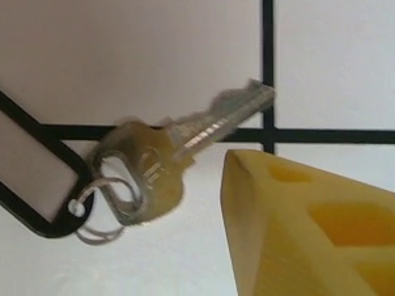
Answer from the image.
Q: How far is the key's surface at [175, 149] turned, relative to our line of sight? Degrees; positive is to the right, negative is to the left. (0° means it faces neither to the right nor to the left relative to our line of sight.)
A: 13
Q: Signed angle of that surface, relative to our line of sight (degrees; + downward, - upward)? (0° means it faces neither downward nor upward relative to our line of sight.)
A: 11
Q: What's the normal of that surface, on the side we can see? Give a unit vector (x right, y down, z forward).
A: [0.26, 0.17, -0.95]
